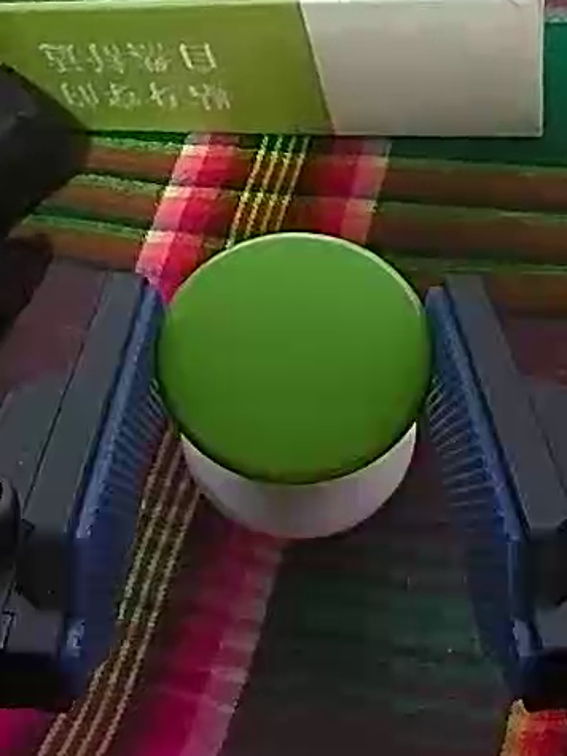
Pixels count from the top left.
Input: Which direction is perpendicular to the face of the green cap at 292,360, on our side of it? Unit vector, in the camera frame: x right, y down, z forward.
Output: (-0.16, -0.34, -0.93)
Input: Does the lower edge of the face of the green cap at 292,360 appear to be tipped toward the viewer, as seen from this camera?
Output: yes
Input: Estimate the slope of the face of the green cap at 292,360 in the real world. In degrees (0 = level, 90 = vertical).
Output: 6°
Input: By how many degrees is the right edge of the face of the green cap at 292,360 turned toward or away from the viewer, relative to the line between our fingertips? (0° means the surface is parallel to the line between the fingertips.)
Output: toward the viewer by 9°
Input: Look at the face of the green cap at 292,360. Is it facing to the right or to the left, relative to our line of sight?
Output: to the left
